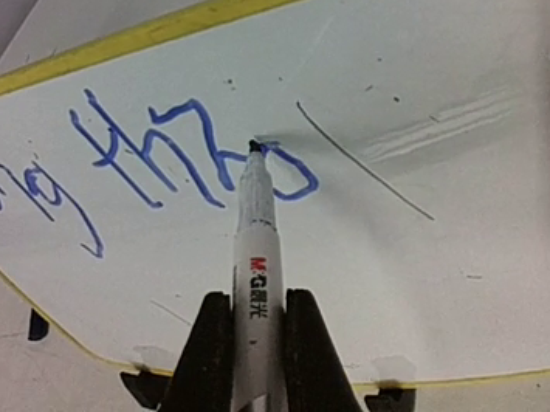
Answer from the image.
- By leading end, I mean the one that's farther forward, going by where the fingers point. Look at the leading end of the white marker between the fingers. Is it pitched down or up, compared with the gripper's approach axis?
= down
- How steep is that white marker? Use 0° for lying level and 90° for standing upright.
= 24°
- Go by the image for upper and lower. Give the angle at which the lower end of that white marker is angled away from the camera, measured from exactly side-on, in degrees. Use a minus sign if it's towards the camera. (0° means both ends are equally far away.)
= -51
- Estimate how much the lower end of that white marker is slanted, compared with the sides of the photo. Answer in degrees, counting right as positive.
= 1
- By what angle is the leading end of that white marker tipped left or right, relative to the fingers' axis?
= 1° left
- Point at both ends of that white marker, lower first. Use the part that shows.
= x=259, y=411 and x=255, y=141
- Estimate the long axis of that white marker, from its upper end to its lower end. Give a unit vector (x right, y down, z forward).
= (0.04, 0.58, -0.82)
